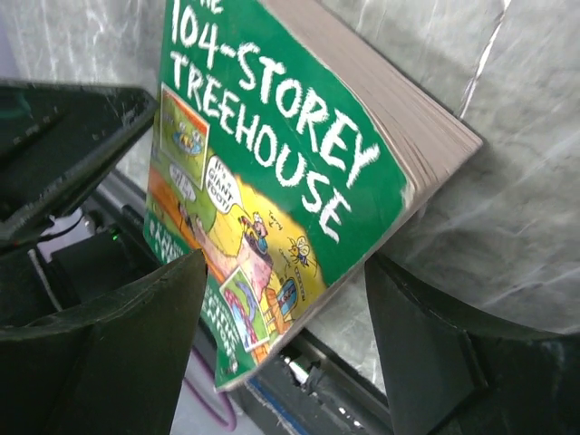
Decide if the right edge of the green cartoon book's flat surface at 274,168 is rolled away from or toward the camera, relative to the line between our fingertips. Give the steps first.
Normal (right, down, forward): [-0.71, 0.29, -0.64]
Line between the fingertips: [1.00, 0.00, -0.03]
Result: Toward
